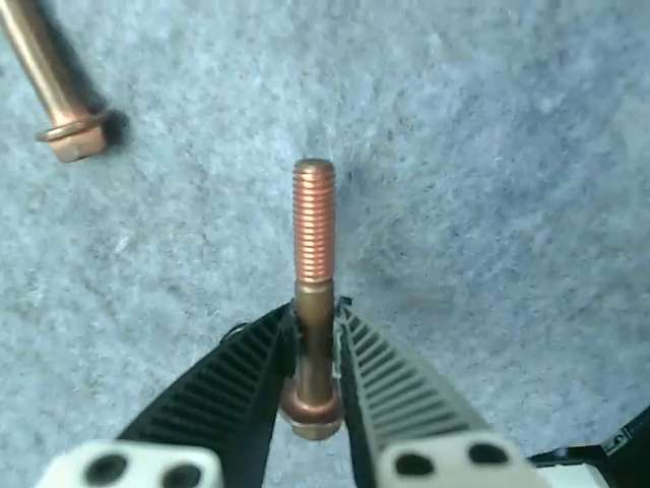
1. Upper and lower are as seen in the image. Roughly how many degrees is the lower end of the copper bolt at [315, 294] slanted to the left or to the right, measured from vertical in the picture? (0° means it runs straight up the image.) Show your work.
Ends: lower [314, 439]; upper [315, 160]
Result: 0 deg.
